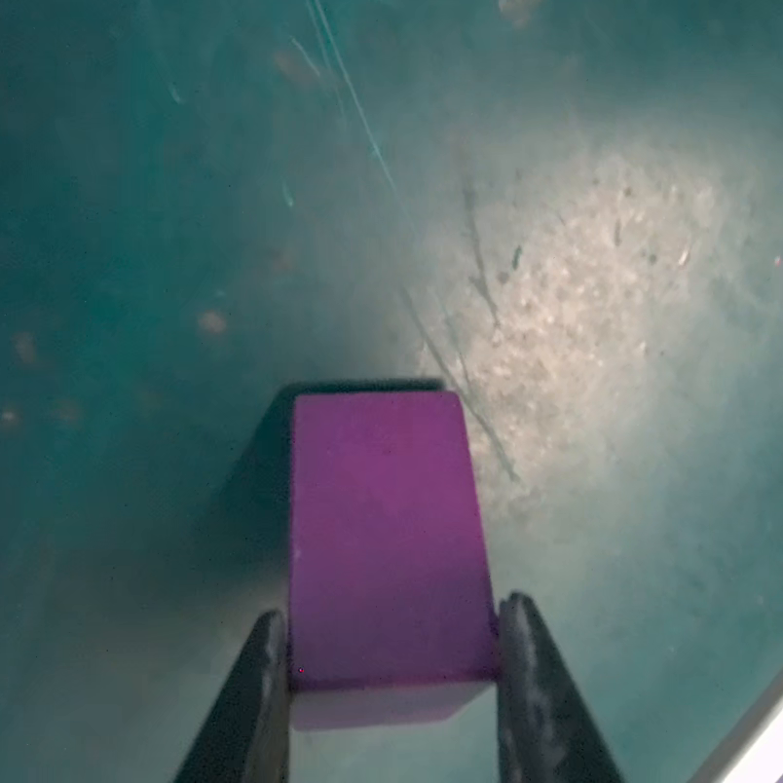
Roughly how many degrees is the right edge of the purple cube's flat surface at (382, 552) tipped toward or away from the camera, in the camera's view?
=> 2 deg away.
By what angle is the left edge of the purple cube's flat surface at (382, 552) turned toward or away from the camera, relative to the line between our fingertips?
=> 2 deg toward.
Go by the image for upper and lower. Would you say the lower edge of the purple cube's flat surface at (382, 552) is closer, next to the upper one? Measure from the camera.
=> Yes.
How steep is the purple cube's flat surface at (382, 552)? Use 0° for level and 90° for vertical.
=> 47 deg.
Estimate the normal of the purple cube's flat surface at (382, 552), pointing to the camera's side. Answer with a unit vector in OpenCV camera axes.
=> [0.05, -0.49, -0.87]
